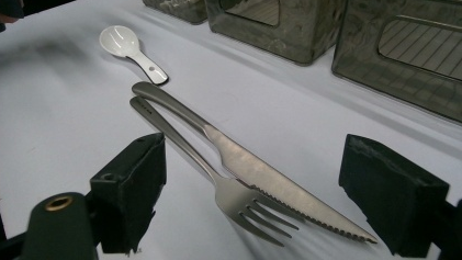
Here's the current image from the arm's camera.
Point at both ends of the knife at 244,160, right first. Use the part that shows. 368,255 and 138,79
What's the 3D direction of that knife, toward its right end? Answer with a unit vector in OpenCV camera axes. x=0.69, y=0.48, z=-0.53
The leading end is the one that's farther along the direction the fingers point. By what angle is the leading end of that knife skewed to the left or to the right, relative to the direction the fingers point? To the left by 46 degrees.
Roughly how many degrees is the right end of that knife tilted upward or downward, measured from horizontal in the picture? Downward by 37 degrees.
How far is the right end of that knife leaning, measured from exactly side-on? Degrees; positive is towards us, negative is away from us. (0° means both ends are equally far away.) 35
